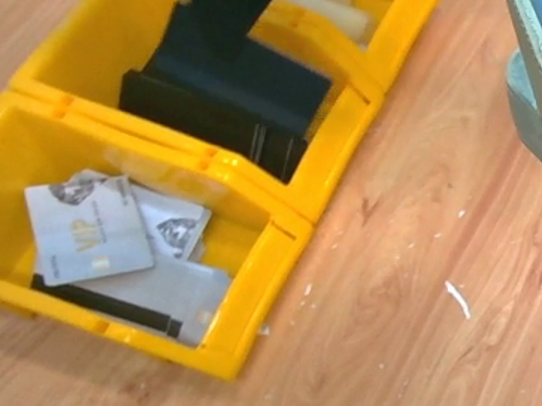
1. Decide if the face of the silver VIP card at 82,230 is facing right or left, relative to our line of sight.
Left.
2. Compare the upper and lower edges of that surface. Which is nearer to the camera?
The lower edge.
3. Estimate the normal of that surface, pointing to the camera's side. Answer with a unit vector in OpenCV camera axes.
[-0.08, -0.68, -0.73]
